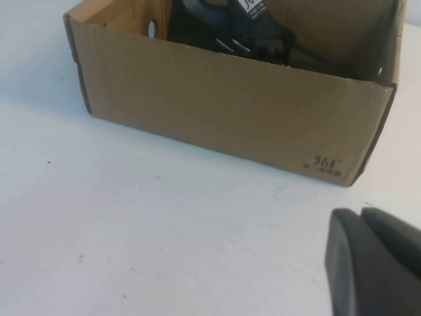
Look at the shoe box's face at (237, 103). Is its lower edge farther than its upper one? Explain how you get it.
Normal (right, down, forward): x=-0.35, y=0.68, z=-0.65
Result: Yes
